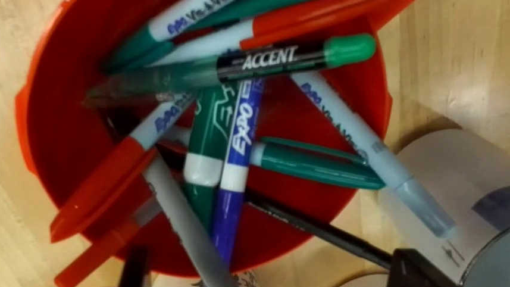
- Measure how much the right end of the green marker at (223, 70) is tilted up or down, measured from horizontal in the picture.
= 10° up
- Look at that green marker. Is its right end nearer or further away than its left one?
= nearer
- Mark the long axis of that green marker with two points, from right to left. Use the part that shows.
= (375, 44) and (83, 94)
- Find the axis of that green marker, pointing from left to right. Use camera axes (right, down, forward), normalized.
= [0.89, -0.04, -0.45]
